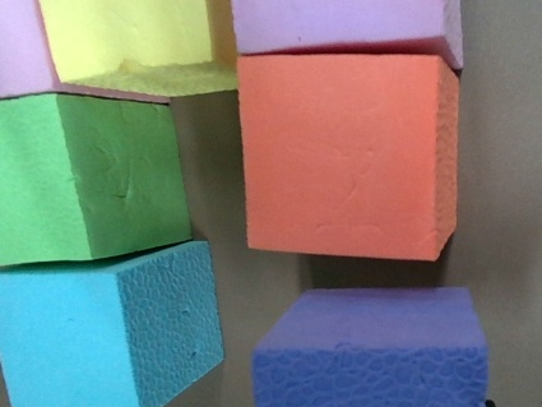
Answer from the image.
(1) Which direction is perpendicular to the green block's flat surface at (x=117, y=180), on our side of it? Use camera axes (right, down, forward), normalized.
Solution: (0.88, -0.06, -0.47)
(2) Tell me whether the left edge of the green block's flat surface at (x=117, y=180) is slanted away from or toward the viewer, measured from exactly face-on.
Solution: toward the viewer
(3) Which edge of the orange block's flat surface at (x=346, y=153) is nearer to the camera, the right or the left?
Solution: the right edge
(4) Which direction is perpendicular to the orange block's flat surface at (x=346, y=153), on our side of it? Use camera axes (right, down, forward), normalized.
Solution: (-0.44, 0.12, -0.89)
